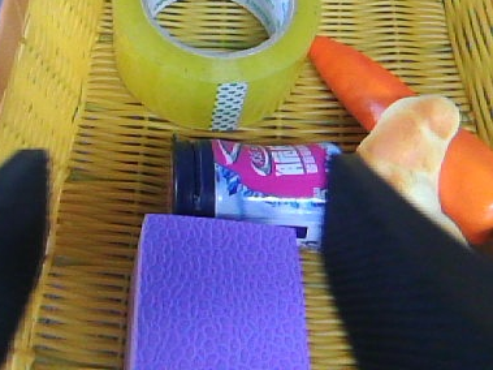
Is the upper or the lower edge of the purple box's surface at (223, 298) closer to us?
lower

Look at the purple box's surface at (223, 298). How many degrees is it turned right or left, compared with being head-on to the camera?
right by 9 deg

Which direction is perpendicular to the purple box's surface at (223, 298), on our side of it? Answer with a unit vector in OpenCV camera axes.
(0.19, -0.38, -0.90)

